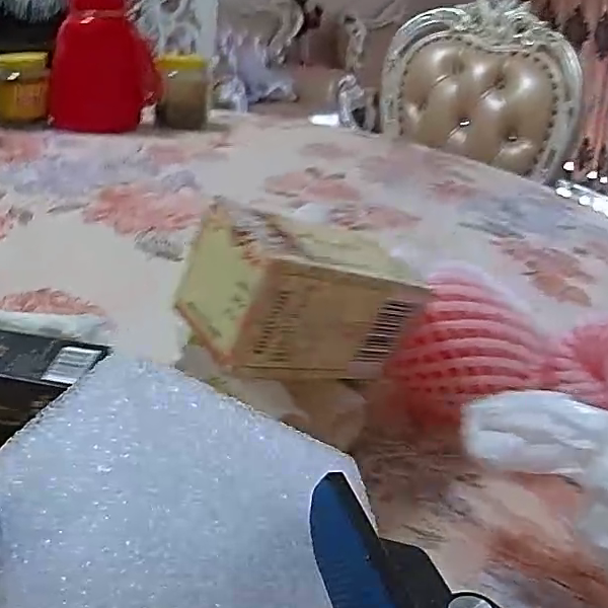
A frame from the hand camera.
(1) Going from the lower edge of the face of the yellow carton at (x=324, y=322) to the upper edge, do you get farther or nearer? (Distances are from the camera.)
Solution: Nearer
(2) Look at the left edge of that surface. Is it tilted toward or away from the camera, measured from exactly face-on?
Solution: Toward
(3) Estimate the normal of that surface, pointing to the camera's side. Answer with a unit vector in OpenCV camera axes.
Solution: x=0.58, y=0.48, z=-0.66
